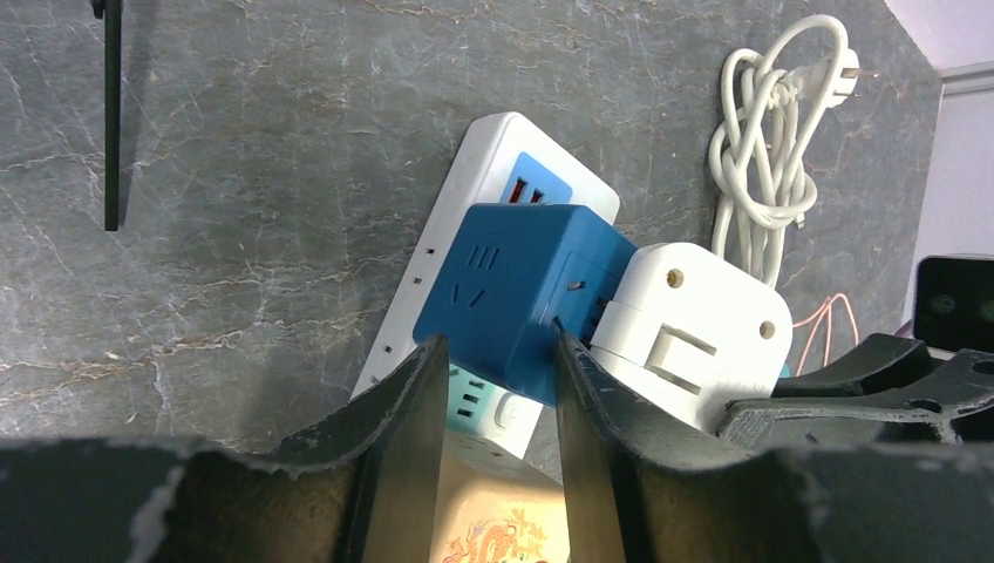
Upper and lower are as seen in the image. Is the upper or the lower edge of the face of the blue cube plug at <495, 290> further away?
Upper
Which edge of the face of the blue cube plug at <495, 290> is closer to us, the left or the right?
Right
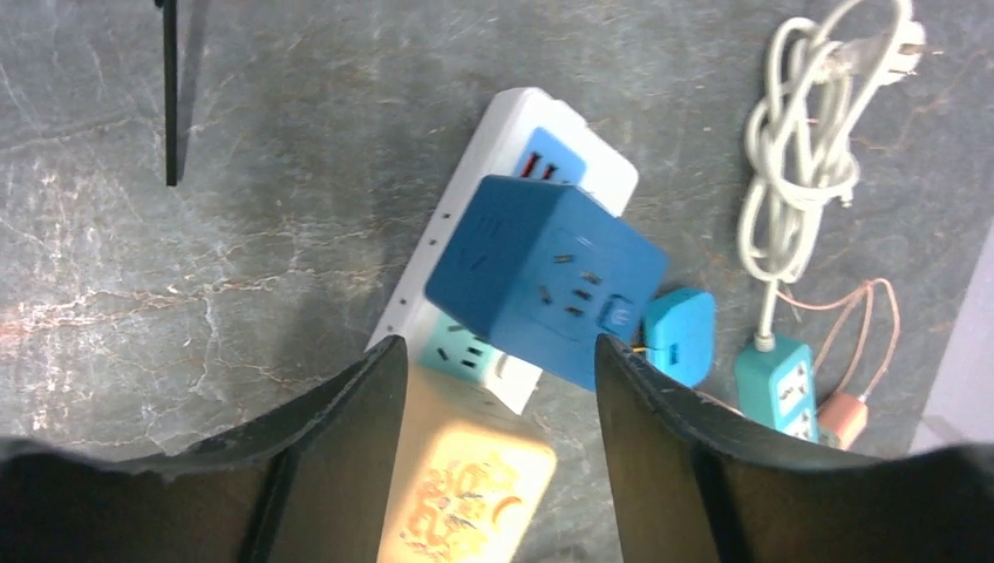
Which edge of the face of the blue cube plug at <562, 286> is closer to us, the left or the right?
Left
